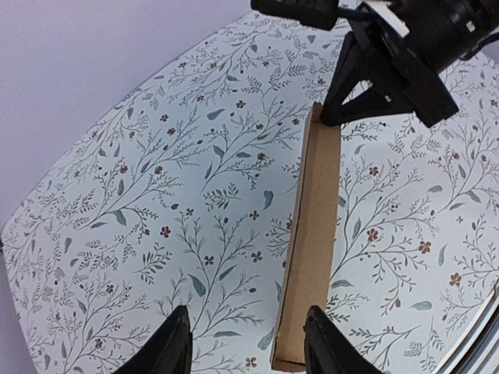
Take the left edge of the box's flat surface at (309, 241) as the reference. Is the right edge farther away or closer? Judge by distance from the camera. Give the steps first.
Normal (right, down, forward): (0.18, -0.33, -0.93)
Result: farther away

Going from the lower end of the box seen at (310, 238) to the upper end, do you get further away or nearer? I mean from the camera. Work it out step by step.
Ends: upper (326, 104); lower (283, 371)
Axis, lower to upper (right, down, forward): (0.22, -0.90, 0.37)
Result: further away

